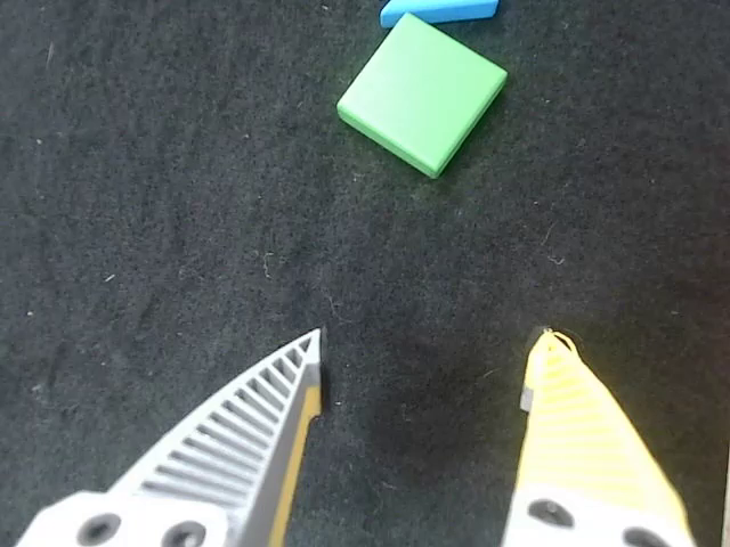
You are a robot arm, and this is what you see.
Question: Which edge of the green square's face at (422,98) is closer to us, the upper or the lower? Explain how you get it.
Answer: Normal (right, down, forward): [-0.08, -0.12, -0.99]
Result: Lower

